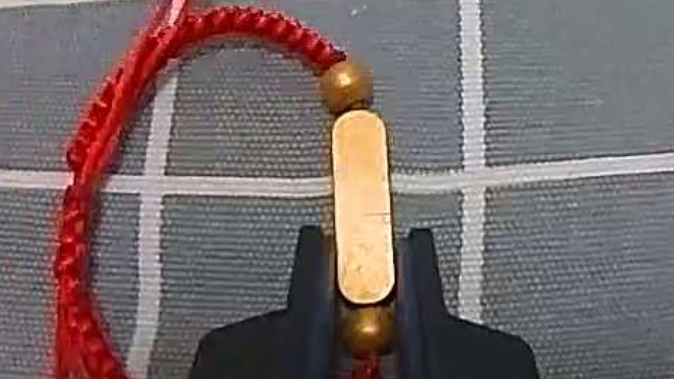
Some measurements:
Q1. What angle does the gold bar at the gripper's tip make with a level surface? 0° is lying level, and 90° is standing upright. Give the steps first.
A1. Ends: upper (x=358, y=109); lower (x=367, y=305)
Axis, lower to upper (right, down, forward): x=-0.02, y=-0.83, z=0.56
Up: x=-0.02, y=-0.42, z=-0.91
Result: 9 degrees

